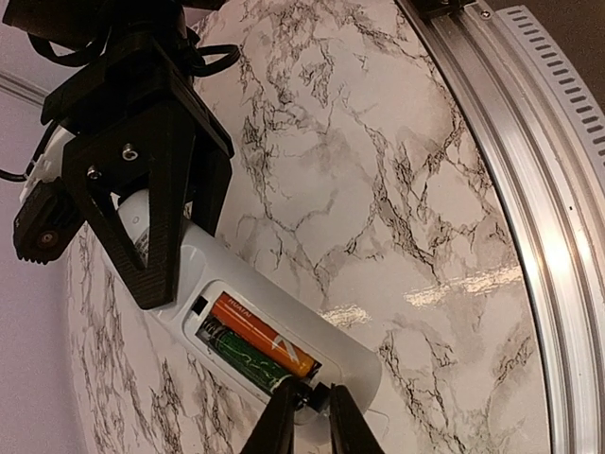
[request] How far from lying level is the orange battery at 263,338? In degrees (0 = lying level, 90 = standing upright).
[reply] 15 degrees.
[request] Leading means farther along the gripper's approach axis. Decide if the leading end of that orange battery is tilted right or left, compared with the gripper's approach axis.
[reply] Left.
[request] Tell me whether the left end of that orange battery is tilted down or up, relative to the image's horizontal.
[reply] Up.
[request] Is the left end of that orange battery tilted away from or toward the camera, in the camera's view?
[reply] Away from the camera.
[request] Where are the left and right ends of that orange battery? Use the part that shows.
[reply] 215,302 and 313,371
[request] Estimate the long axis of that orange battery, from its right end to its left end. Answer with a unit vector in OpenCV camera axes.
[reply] (-0.83, -0.50, 0.26)
